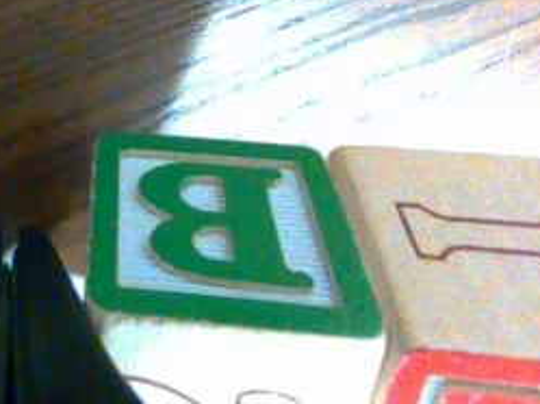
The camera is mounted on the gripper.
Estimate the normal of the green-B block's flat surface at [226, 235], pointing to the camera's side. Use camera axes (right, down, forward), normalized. (0.17, -0.75, -0.64)
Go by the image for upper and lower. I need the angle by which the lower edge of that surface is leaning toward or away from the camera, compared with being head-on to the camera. Toward by 46°.
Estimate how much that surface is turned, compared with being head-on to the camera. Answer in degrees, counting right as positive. 12
